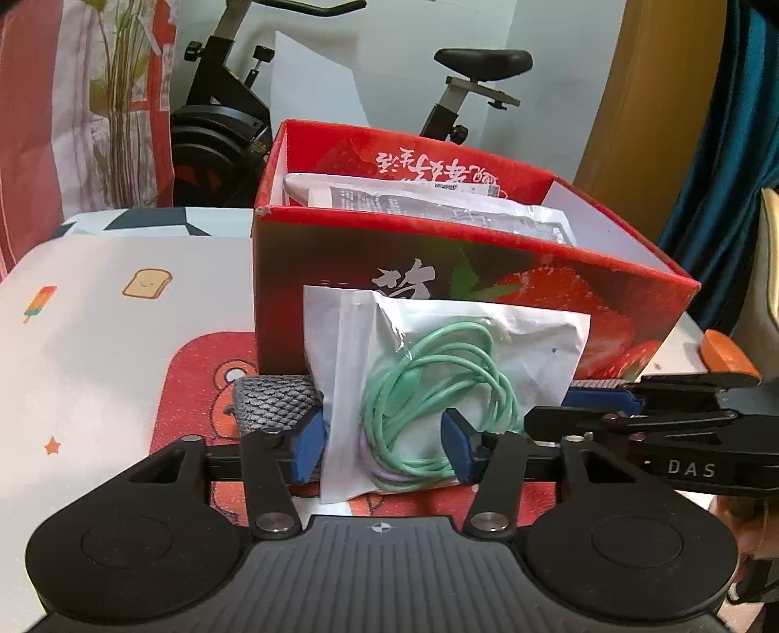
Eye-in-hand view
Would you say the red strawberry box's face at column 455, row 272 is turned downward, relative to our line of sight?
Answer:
yes
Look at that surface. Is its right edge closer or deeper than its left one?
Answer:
deeper
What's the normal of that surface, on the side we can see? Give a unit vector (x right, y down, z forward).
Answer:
x=0.20, y=0.61, z=-0.76
